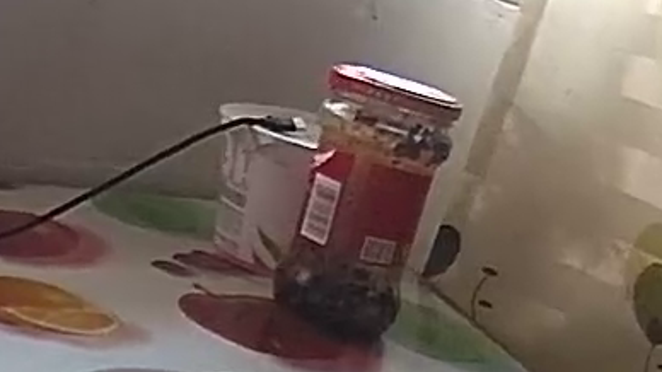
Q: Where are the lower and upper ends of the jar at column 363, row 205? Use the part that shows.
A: column 328, row 335 and column 396, row 76
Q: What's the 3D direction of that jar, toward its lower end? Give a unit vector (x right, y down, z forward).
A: (-0.24, 0.95, 0.20)
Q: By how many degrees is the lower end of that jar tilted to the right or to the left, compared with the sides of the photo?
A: left by 15°
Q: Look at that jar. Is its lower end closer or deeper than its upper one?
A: deeper
